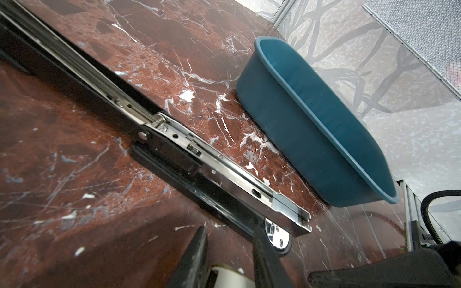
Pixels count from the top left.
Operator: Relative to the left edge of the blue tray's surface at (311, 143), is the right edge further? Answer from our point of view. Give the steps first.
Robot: Normal (right, down, forward): (-0.61, 0.52, -0.60)
Result: No
